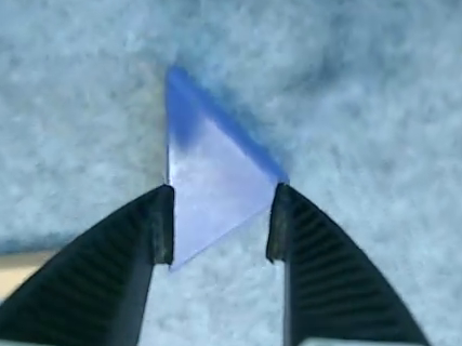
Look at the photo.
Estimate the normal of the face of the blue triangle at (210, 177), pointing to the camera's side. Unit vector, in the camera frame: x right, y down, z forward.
[-0.10, 0.51, -0.85]

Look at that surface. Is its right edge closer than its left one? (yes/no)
yes

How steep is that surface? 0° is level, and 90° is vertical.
1 degree

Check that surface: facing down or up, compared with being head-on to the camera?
down

